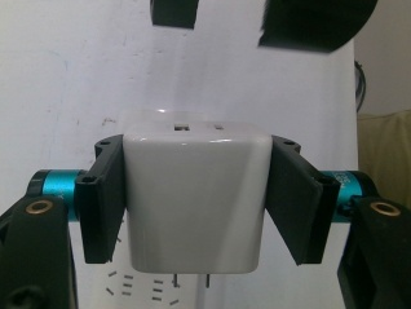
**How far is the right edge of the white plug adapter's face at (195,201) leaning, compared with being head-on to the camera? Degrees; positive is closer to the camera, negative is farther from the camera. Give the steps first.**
Normal (right, down, forward): x=0.12, y=0.26, z=-0.96
Result: -5

